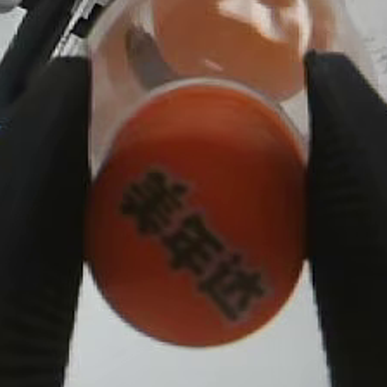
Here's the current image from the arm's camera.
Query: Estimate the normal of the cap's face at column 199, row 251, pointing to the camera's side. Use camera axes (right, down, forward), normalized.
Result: [0.03, 0.23, -0.97]
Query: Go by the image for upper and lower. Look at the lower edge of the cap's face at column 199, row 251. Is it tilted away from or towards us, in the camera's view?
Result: Away
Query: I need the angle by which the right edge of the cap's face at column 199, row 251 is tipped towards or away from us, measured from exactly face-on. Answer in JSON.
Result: {"direction": "away", "degrees": 3}
